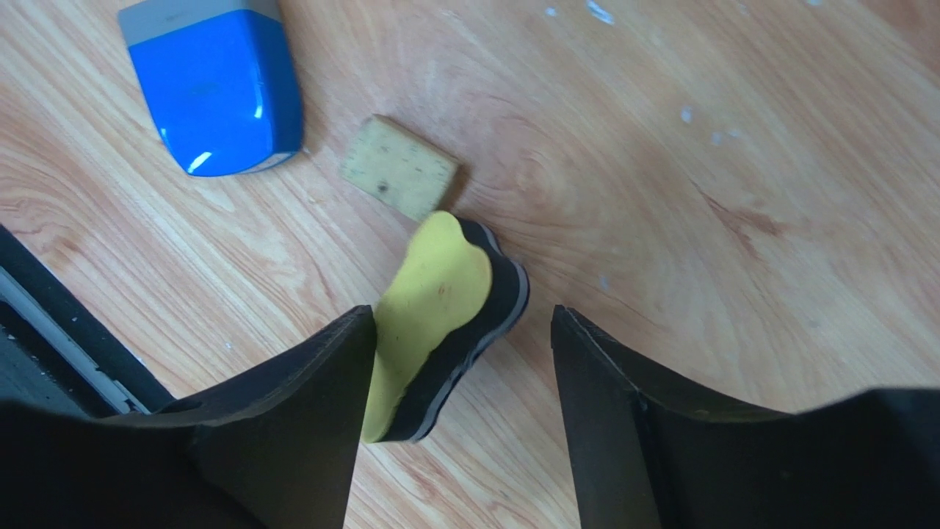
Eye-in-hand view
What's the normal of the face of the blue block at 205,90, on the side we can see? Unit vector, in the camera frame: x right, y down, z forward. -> [-0.15, 0.26, -0.95]
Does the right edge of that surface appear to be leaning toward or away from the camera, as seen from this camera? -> toward the camera
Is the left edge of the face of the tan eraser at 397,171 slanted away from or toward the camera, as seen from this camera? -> away from the camera
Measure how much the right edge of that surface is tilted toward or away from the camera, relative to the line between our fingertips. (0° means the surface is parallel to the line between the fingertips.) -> 10° toward the camera
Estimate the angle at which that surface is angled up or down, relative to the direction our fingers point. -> 38° up
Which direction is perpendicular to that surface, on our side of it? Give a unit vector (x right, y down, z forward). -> [-0.18, 0.21, -0.96]
